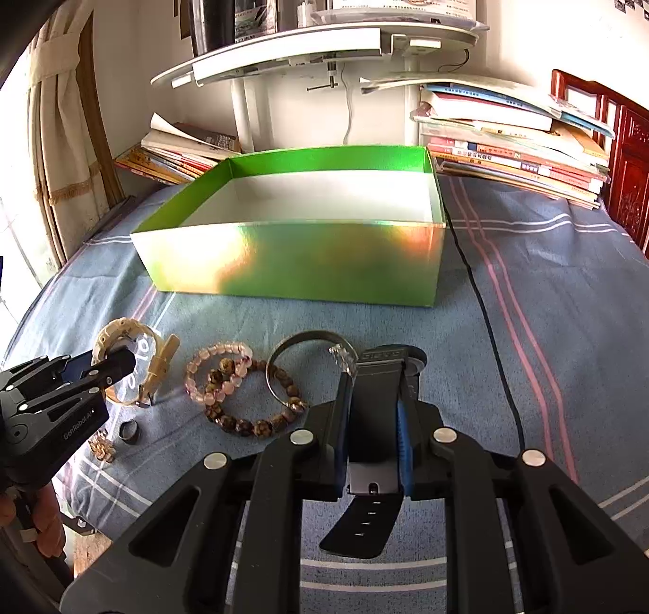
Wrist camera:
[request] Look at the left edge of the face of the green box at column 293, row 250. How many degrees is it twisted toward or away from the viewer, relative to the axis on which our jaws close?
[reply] 6 degrees away
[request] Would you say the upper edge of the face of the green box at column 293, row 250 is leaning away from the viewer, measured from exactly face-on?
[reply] no
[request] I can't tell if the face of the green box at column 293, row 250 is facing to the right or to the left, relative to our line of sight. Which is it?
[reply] left
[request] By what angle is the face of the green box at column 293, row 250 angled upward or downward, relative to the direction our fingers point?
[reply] 32 degrees down
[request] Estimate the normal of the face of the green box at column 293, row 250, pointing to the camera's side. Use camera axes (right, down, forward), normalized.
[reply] (-0.21, 0.73, -0.65)
